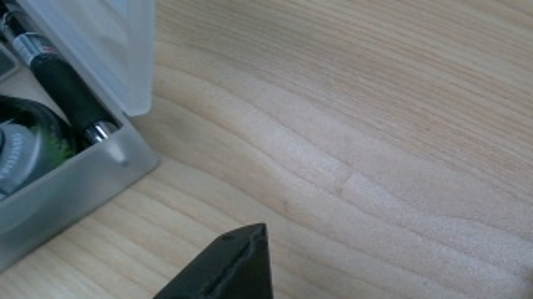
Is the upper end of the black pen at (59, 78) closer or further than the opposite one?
Further
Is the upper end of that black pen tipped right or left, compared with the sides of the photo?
Left
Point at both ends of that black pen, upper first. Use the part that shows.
(1, 2) and (104, 139)
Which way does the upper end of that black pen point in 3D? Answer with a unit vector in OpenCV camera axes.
x=-0.54, y=-0.60, z=0.59
